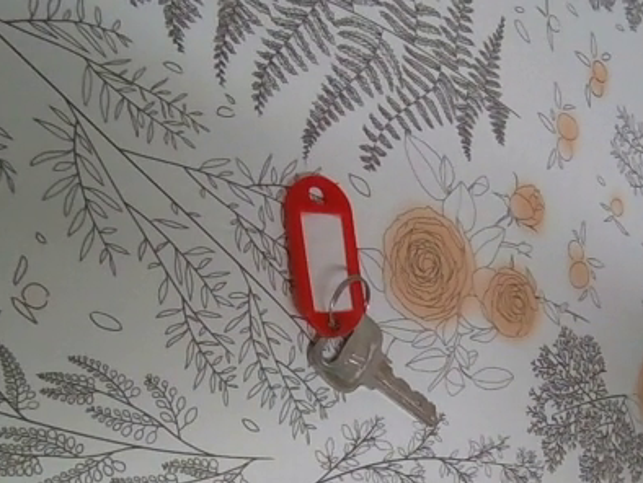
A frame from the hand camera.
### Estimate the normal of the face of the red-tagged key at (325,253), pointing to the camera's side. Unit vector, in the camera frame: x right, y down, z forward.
(0.45, -0.25, -0.86)

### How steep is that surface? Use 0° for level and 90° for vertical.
3°.

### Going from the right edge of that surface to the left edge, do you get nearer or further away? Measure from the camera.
Nearer.

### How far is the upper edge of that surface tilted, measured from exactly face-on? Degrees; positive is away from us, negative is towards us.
15

